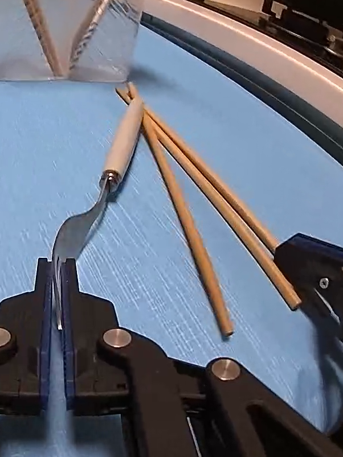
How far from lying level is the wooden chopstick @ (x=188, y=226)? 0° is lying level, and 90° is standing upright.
0°.
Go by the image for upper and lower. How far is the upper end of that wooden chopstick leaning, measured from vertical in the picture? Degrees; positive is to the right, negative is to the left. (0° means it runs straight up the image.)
-22
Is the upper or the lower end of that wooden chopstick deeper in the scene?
The upper end.
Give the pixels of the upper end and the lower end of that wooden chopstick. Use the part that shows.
(x=141, y=117) and (x=228, y=336)
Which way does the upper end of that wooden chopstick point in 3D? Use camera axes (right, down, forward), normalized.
[-0.26, -0.72, 0.64]
